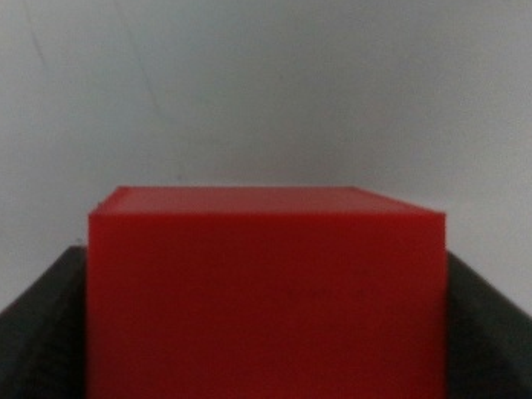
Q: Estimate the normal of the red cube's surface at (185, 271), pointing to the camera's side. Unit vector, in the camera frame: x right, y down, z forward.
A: x=0.12, y=-0.02, z=-0.99
